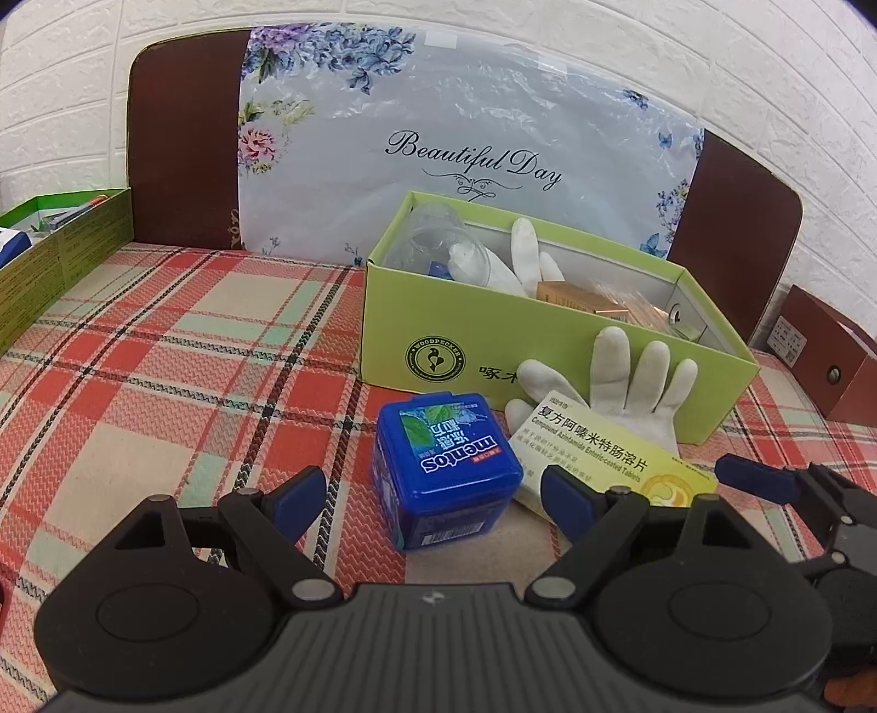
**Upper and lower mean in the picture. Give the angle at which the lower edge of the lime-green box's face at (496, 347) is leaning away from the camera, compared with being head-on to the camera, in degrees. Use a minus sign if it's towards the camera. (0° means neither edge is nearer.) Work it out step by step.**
Normal (right, down, forward): x=-0.10, y=0.62, z=-0.78
Result: 37

